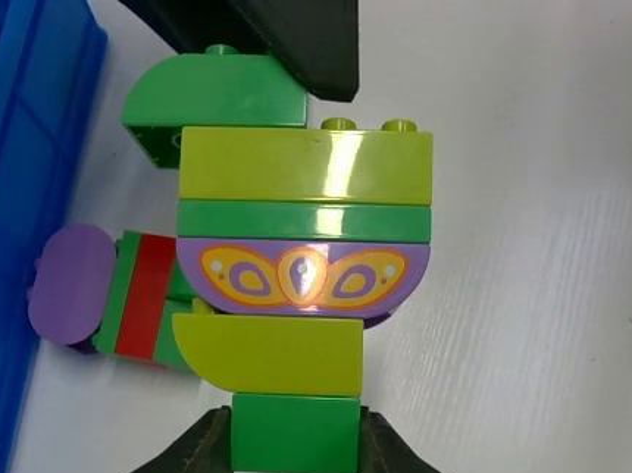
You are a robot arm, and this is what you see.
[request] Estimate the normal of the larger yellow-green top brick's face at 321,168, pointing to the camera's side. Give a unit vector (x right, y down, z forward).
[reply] [-0.02, -0.26, -0.96]
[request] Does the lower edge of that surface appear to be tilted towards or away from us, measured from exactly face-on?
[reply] towards
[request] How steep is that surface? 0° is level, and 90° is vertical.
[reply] 6 deg
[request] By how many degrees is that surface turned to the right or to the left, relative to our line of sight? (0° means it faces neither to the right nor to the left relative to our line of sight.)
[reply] 0 deg
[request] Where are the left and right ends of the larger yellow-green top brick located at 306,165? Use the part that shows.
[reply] 177,165 and 433,166
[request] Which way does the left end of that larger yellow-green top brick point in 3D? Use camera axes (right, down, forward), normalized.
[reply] [-1.00, 0.00, 0.02]
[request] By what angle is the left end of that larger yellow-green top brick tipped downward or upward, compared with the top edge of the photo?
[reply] 0 deg
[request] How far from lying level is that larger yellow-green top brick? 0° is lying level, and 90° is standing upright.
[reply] 1 deg
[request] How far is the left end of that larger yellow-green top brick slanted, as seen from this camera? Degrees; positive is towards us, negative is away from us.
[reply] -2
